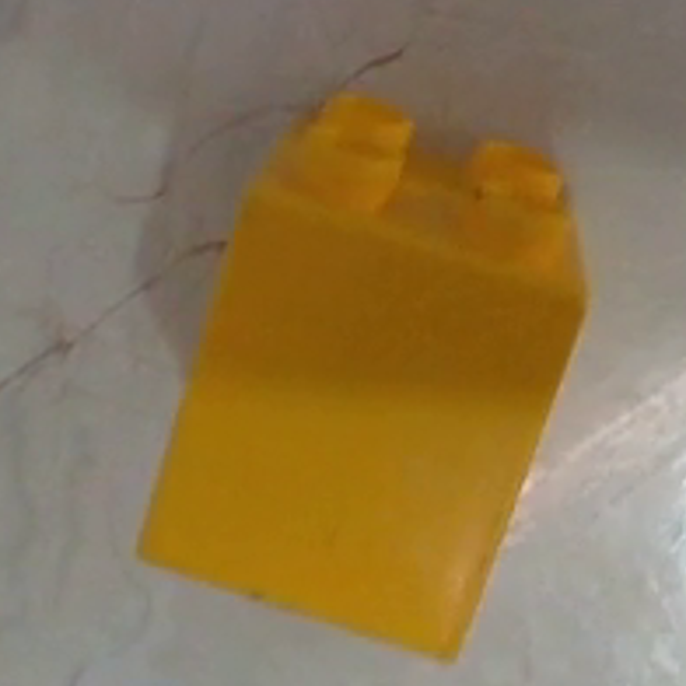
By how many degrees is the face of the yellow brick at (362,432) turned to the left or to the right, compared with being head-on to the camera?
Left by 7 degrees
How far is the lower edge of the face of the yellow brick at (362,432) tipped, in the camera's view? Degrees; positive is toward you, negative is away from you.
-24
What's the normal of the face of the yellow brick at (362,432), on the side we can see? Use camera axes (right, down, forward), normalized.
x=-0.12, y=0.34, z=-0.93
